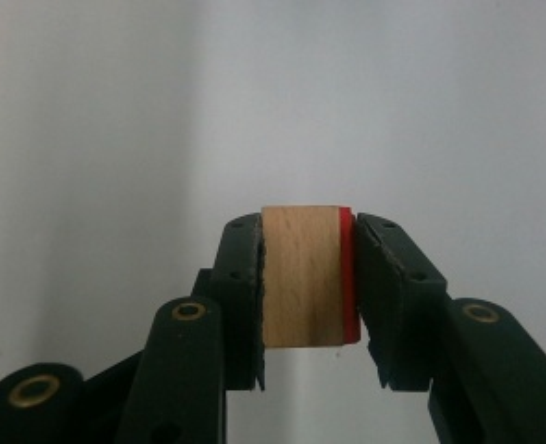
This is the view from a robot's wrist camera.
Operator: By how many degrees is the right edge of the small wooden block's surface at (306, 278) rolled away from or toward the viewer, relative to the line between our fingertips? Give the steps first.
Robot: Normal (right, down, forward): x=0.02, y=-0.16, z=-0.99
Line between the fingertips: x=1.00, y=0.00, z=0.00
Result: away from the viewer by 1 deg
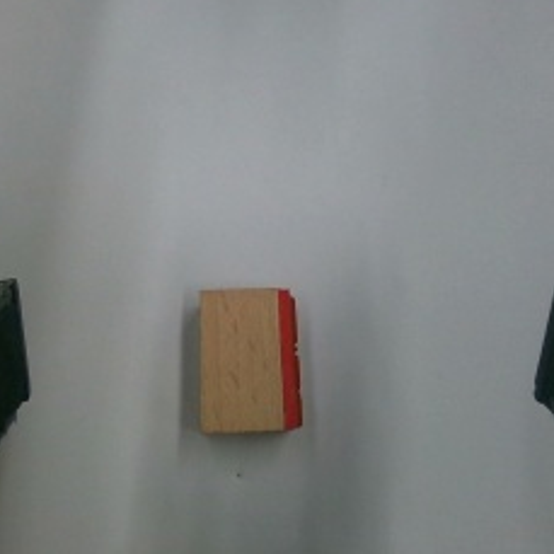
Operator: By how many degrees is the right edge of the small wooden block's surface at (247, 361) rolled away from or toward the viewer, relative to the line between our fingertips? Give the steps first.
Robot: Normal (right, down, forward): x=0.07, y=-0.29, z=-0.95
Line between the fingertips: x=1.00, y=0.00, z=0.08
Result: 0 deg
